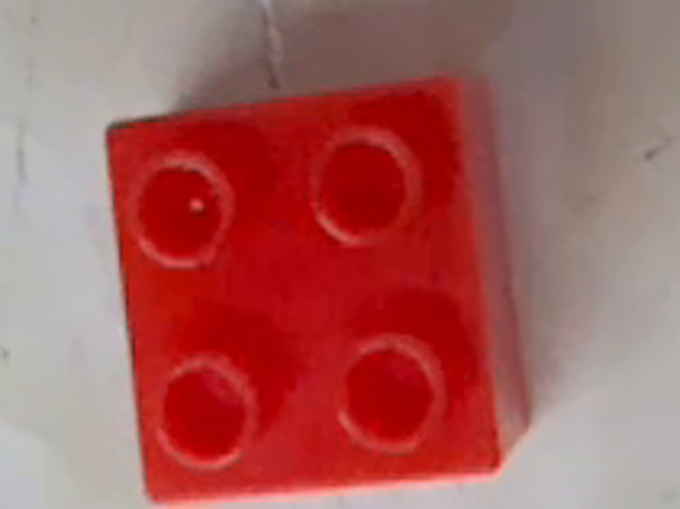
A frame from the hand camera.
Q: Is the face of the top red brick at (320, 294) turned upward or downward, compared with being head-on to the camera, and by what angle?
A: Down by 6°.
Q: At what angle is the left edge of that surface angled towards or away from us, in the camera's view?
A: Away by 13°.
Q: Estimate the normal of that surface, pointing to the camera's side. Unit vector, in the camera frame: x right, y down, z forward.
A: [-0.22, 0.08, -0.97]
